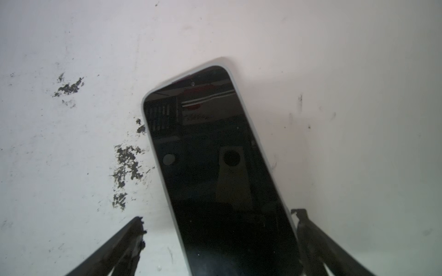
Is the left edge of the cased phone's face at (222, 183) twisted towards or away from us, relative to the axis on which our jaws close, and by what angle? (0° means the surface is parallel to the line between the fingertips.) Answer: 8° away from us.
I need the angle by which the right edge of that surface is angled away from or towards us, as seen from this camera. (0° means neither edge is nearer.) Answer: 7° towards us.
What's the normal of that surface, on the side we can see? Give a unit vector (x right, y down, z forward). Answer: (-0.12, -0.15, -0.98)
